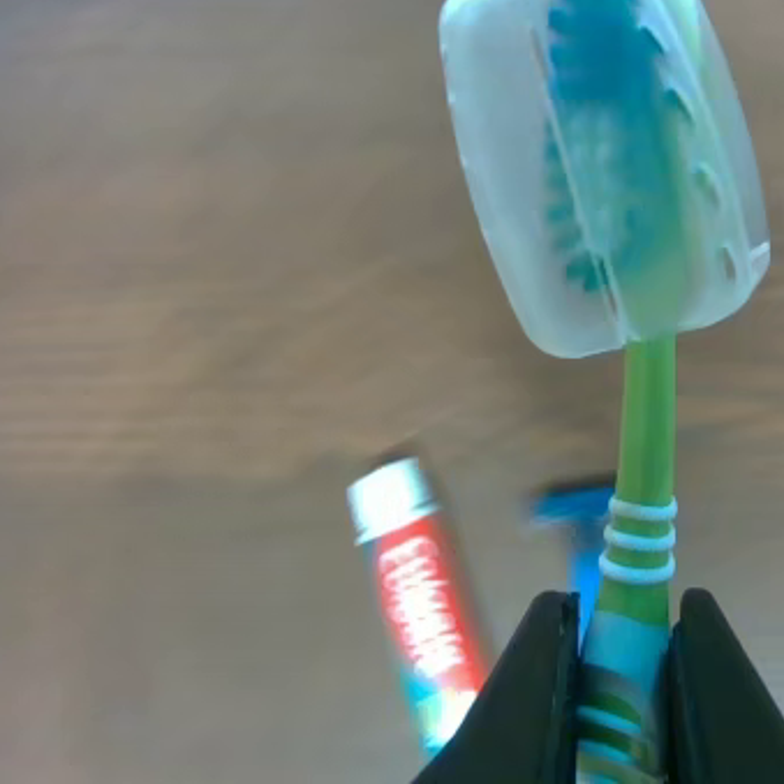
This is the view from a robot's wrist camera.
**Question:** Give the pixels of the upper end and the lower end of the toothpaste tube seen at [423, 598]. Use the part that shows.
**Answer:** [386, 463] and [462, 742]

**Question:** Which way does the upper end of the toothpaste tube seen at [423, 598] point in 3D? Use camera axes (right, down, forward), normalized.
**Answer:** (-0.25, -0.93, 0.26)

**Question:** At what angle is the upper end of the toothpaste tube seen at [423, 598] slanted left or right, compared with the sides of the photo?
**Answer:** left by 15 degrees

